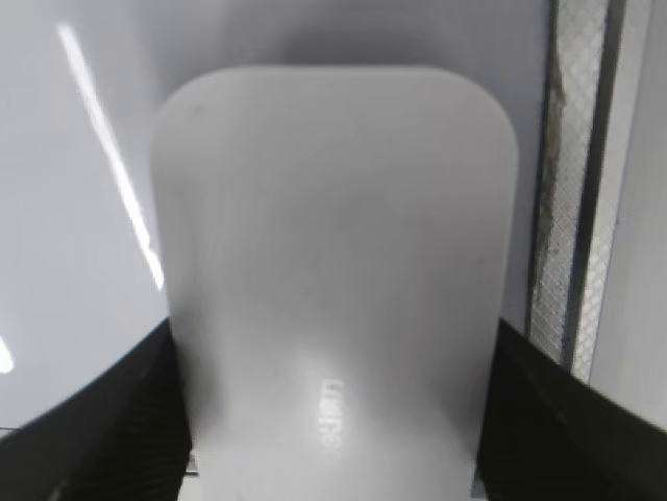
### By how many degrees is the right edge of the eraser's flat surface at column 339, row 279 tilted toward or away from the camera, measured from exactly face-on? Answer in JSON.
{"direction": "toward", "degrees": 1}

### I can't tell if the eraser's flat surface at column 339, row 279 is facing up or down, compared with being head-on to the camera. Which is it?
Down.

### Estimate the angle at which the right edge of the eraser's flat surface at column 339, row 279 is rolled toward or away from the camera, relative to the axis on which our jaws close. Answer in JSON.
{"direction": "toward", "degrees": 3}

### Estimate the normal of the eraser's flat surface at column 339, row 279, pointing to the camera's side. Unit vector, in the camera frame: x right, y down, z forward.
[-0.02, 0.41, -0.91]

